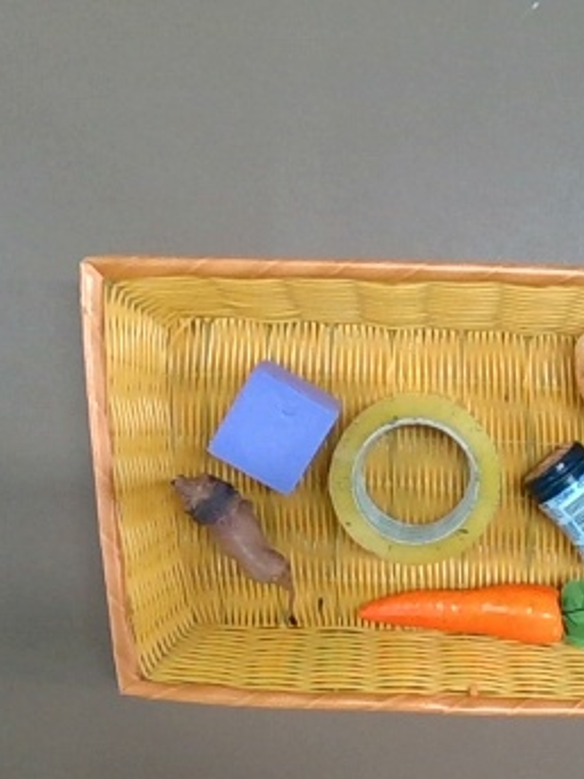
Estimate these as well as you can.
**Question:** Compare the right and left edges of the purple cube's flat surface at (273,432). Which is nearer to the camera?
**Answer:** right

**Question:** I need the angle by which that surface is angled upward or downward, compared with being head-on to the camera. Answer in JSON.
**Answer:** {"direction": "down", "degrees": 7}

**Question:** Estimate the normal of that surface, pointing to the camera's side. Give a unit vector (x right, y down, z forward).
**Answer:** [-0.15, 0.07, -0.99]

